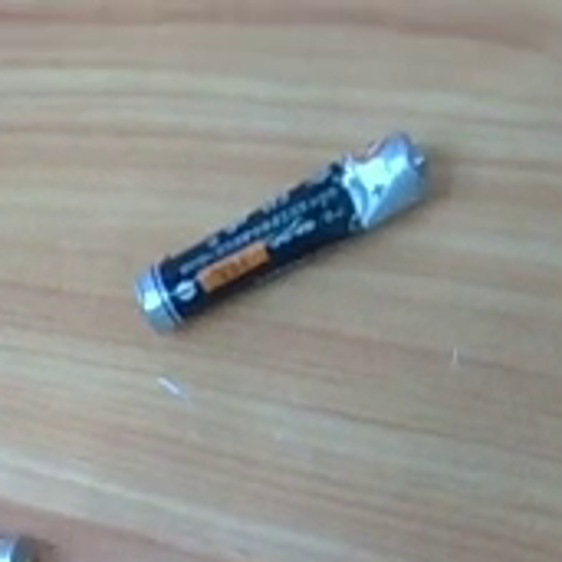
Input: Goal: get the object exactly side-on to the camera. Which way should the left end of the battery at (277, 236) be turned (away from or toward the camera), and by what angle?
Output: Turn it toward the camera by 4°
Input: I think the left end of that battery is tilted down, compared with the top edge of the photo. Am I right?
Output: Yes
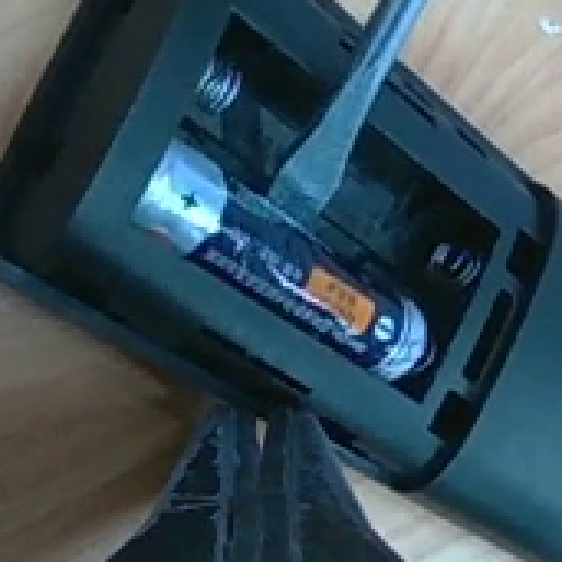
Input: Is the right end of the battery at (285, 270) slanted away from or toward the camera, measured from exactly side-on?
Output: Away
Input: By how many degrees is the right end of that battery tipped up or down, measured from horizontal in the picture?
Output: Down by 33°
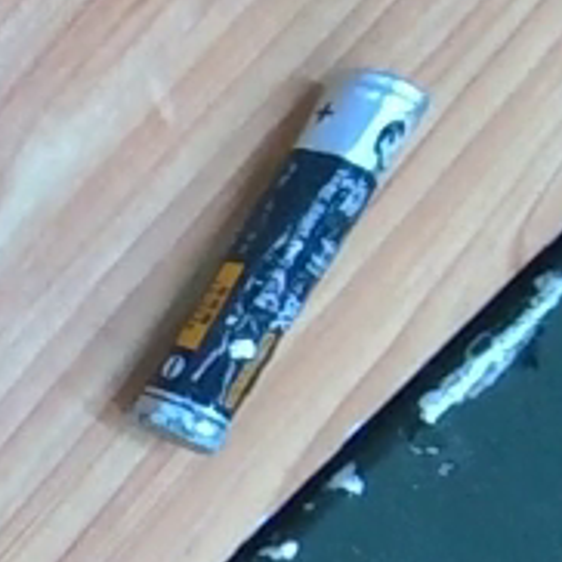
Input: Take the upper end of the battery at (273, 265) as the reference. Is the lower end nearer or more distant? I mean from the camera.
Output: Nearer
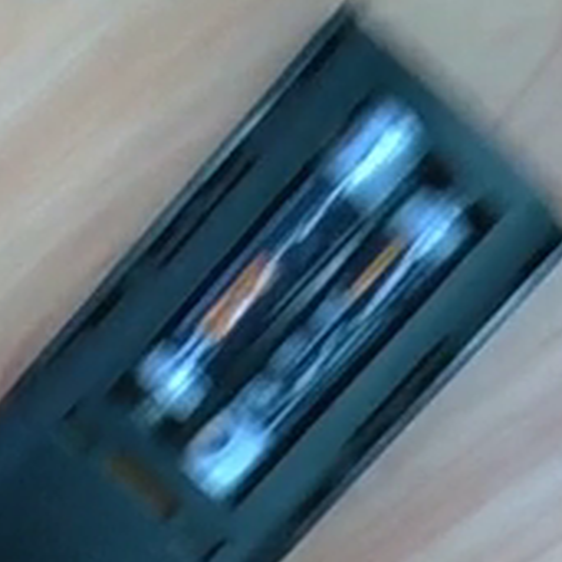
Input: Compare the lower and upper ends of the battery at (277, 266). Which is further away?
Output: Upper
